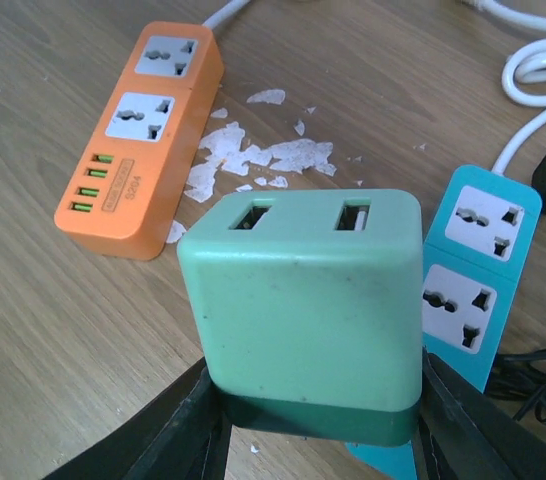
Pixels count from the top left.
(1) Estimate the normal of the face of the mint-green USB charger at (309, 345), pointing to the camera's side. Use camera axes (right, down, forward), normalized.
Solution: [-0.26, 0.45, -0.85]
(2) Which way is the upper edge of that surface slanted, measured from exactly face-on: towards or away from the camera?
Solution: Towards the camera.
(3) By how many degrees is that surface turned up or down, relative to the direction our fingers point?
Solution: 1° down.
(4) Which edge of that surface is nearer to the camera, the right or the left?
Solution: The right edge.
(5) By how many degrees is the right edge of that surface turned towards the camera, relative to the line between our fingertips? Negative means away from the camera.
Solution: 9
